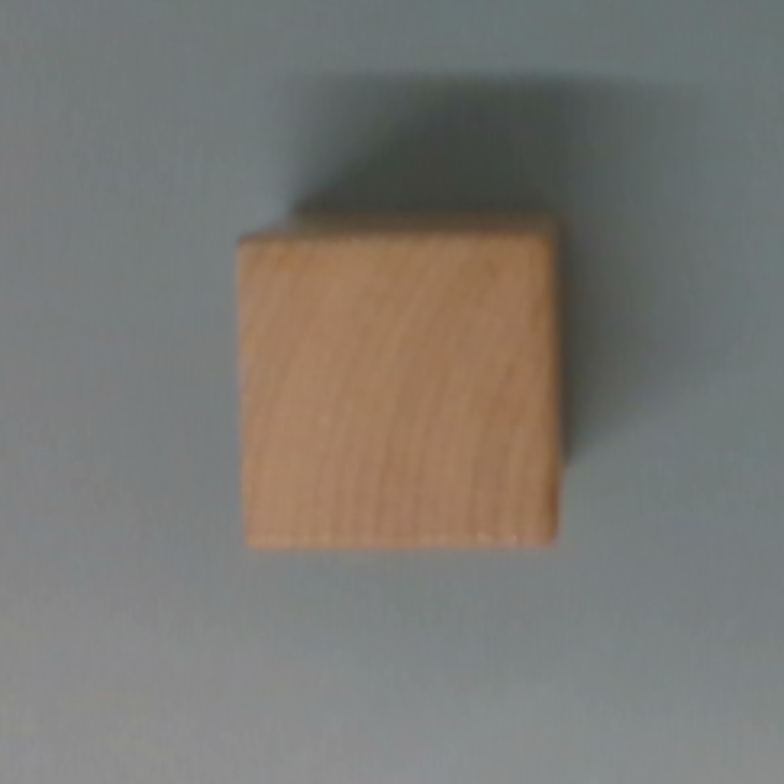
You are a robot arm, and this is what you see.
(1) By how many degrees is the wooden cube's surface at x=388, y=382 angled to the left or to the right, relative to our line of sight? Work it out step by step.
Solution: Normal (right, down, forward): x=-0.13, y=0.17, z=-0.98
Result: To the left by 8°.
